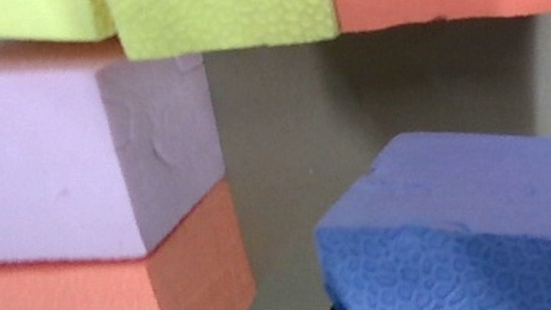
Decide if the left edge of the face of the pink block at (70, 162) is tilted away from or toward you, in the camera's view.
away from me

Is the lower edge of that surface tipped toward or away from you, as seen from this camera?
away from me

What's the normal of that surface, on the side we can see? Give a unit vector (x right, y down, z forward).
x=-0.31, y=0.42, z=-0.85

